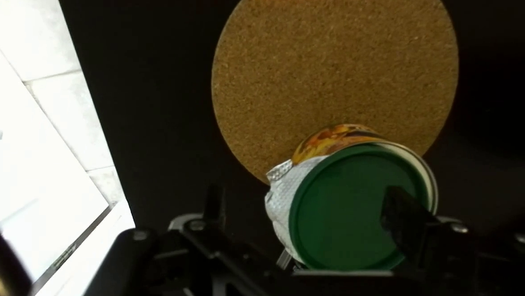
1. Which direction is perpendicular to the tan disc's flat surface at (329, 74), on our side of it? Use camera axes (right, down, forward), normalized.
[0.05, 0.25, -0.97]
